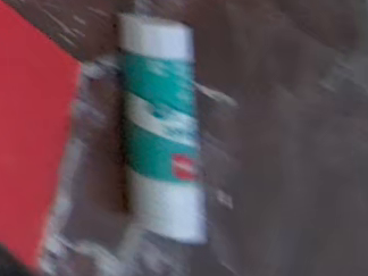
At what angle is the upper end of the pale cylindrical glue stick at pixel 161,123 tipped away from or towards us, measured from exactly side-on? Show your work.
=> Ends: upper 153,17; lower 169,238
Axis, lower to upper (right, down, forward): x=0.07, y=-0.98, z=-0.19
Result: 11° towards us.
